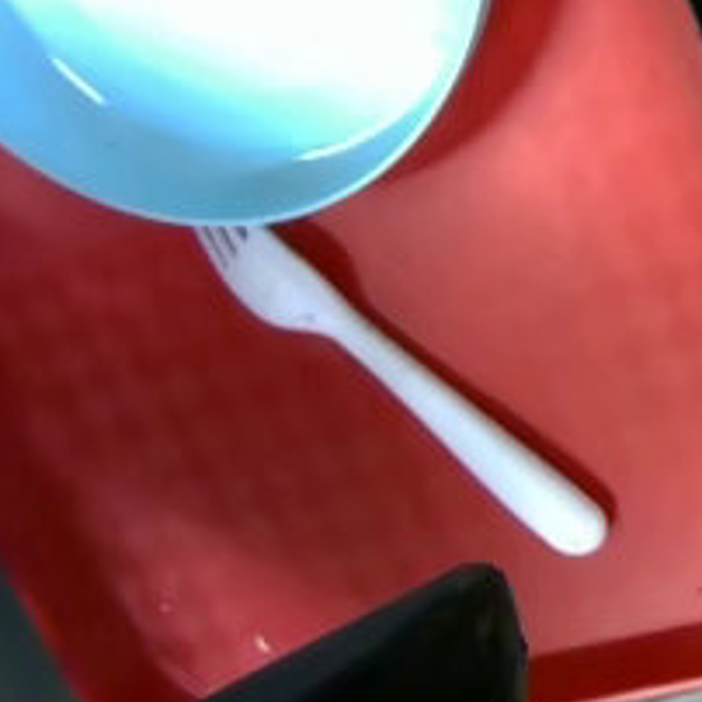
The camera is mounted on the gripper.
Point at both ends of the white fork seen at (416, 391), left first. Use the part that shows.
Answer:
(208, 223) and (602, 540)
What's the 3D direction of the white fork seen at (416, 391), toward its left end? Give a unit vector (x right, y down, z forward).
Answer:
[-0.71, -0.67, 0.23]
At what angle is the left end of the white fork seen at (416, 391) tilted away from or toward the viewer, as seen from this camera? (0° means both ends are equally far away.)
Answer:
away by 11 degrees
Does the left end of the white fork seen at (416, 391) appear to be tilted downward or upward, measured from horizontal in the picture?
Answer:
up
